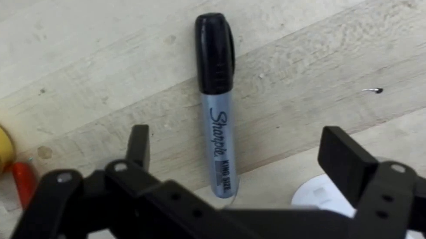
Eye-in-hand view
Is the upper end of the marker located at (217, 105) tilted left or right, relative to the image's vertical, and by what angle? 4 degrees left.
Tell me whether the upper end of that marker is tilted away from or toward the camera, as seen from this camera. Toward.
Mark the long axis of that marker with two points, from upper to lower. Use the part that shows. (211, 12) and (223, 197)
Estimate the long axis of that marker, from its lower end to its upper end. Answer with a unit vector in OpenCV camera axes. [-0.06, -0.90, -0.42]
